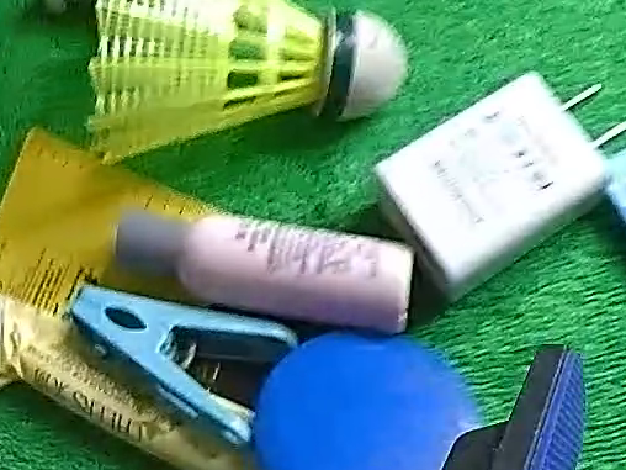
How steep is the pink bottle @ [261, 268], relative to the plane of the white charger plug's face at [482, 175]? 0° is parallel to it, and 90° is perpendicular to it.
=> 0 degrees.
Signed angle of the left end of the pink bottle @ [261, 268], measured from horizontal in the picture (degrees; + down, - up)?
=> -11
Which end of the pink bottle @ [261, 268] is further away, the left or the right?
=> Left.
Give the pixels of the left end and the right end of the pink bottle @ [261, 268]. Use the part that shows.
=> [115, 237] and [411, 295]
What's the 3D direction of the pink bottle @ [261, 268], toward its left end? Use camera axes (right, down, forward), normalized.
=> [-0.97, -0.16, 0.19]
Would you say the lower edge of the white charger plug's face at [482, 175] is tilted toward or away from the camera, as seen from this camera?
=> Toward.
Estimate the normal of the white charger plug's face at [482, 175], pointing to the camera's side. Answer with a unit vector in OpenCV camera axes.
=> [-0.13, -0.31, -0.94]
